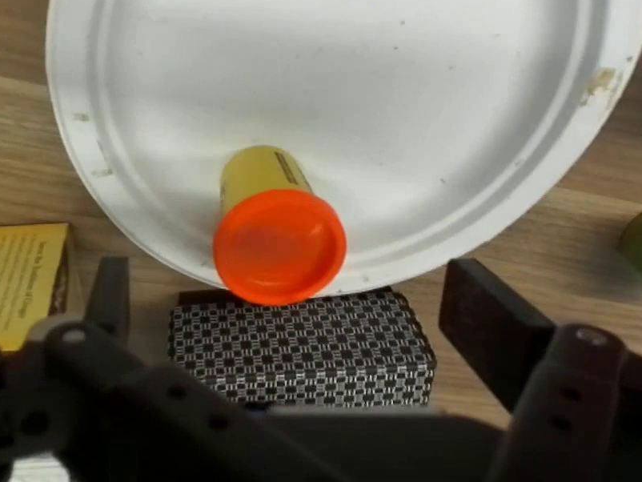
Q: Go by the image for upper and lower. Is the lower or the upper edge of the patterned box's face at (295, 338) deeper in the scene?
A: upper
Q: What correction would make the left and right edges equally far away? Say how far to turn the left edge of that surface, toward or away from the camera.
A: turn it 3° away from the camera
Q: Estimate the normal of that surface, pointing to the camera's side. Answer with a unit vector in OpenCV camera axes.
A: [0.05, -0.79, -0.61]
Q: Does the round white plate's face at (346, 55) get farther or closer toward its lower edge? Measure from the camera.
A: farther
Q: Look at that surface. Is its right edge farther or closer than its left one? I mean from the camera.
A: farther
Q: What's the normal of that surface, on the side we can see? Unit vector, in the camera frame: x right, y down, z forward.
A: [0.19, 0.61, -0.77]
